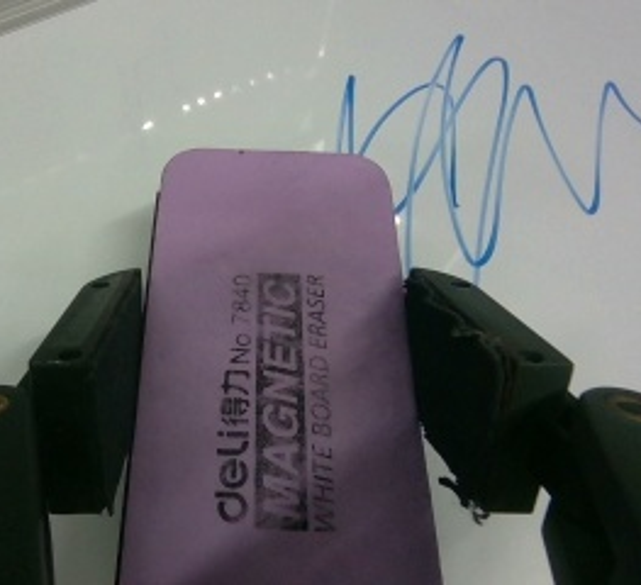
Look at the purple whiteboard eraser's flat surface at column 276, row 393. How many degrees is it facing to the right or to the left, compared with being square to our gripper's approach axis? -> 0 degrees.
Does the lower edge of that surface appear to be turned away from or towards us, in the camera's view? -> Towards us.
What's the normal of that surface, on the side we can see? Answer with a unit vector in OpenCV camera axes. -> (0.16, -0.45, -0.88)
